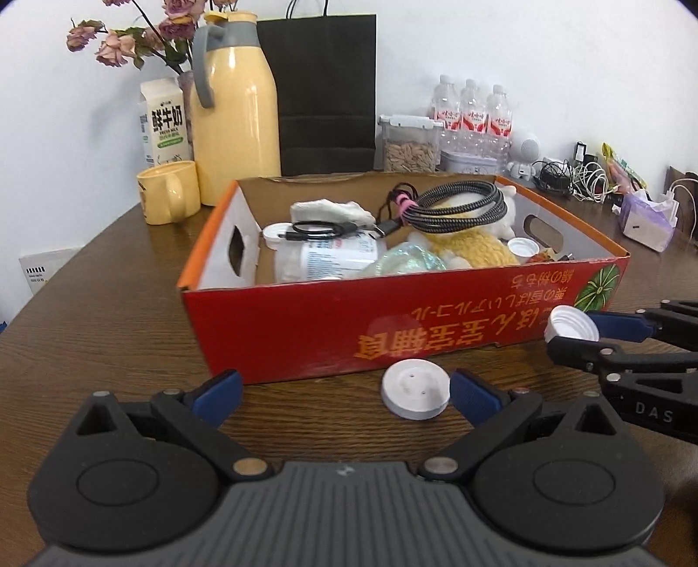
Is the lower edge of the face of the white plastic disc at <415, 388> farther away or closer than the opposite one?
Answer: closer
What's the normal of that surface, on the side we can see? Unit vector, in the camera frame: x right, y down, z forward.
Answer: (0.02, -0.82, -0.57)
